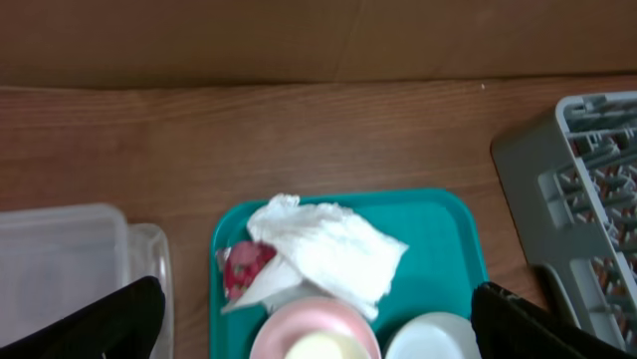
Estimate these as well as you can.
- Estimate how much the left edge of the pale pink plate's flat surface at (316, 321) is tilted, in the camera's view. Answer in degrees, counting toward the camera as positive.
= 3
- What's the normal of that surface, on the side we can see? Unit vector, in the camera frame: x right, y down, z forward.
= x=0.05, y=-0.19, z=-0.98
